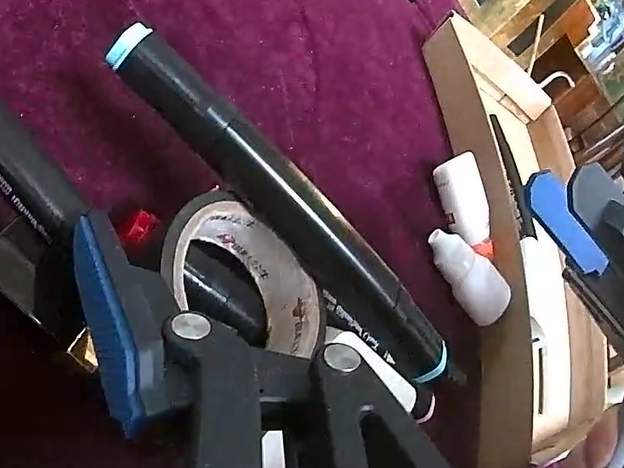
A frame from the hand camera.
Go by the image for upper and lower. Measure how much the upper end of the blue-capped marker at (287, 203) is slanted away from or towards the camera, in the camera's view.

Towards by 21 degrees

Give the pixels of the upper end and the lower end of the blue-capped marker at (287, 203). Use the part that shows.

(117, 37) and (436, 378)

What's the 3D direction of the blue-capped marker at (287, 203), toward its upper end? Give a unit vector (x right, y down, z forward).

(-0.65, -0.67, -0.36)

